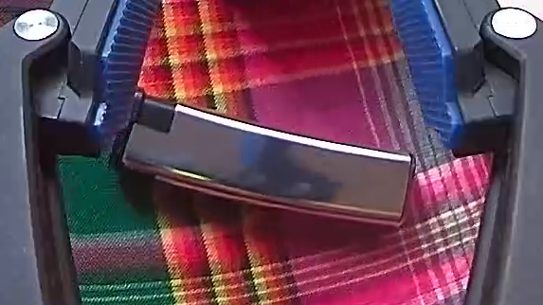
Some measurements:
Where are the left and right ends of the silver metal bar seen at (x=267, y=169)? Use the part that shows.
(x=130, y=130) and (x=407, y=193)

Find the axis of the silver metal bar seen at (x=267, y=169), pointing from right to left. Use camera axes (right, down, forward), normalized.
x=-0.95, y=-0.24, z=-0.21

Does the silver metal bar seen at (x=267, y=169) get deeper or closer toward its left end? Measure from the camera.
closer

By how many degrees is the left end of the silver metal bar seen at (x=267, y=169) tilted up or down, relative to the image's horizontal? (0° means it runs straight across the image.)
up by 13 degrees

